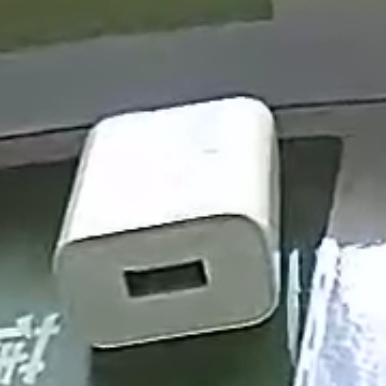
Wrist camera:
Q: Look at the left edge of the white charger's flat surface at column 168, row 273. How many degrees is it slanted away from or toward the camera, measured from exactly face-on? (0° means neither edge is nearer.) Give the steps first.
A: Normal (right, down, forward): x=-0.07, y=0.47, z=-0.88
Result: Away from the camera by 5°.
